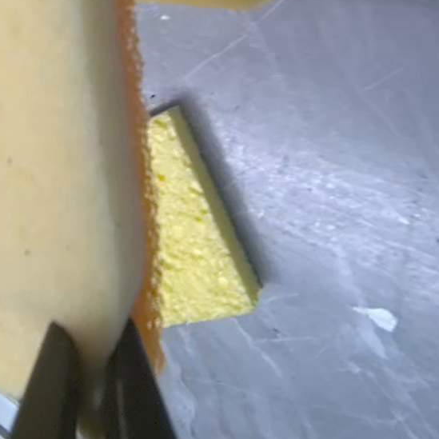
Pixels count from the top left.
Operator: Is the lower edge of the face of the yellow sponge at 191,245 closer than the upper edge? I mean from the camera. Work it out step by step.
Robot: Normal (right, down, forward): [-0.32, 0.39, -0.86]
Result: No
